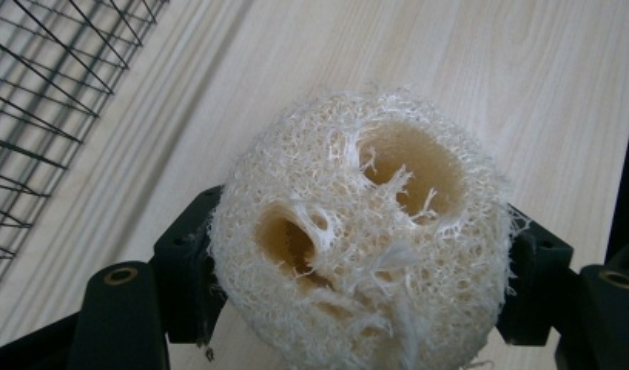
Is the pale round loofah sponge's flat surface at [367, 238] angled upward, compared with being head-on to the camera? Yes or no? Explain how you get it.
Normal (right, down, forward): [-0.01, -0.38, -0.93]
Result: yes
